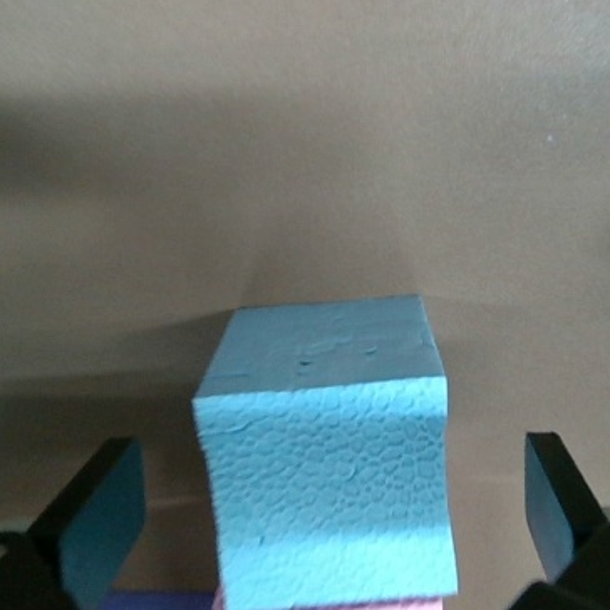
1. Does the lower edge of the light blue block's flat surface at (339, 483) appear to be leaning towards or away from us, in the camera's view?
away
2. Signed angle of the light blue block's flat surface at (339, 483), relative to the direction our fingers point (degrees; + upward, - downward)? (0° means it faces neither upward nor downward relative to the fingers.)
-1
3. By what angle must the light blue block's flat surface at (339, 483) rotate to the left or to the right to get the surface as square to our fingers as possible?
0 degrees
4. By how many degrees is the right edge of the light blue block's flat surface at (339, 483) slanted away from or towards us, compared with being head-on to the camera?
towards by 3 degrees
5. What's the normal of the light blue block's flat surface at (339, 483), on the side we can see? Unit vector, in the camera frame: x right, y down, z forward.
(-0.09, 0.28, -0.96)
